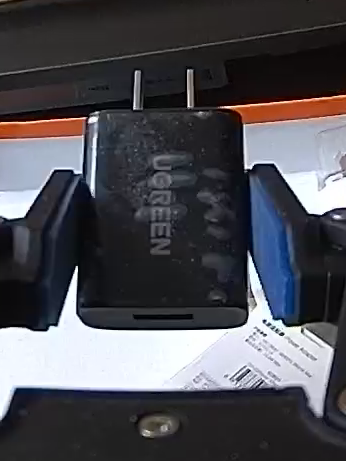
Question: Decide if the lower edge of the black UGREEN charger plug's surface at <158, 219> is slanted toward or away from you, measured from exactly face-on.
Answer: Toward me

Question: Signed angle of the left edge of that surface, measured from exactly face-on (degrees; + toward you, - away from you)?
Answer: -4

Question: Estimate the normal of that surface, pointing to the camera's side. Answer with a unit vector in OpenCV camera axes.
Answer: [-0.05, -0.38, -0.93]

